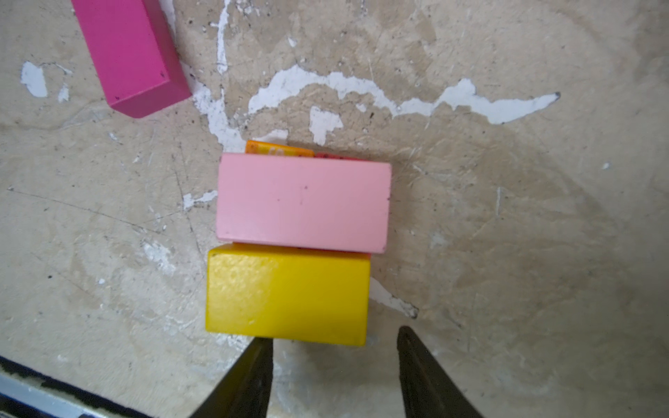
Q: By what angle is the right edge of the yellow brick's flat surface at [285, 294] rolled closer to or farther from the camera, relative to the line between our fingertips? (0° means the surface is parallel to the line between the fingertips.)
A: Closer by 2 degrees
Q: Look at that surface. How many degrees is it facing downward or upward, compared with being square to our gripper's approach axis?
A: Up by 25 degrees
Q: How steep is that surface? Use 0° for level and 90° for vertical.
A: 1 degree
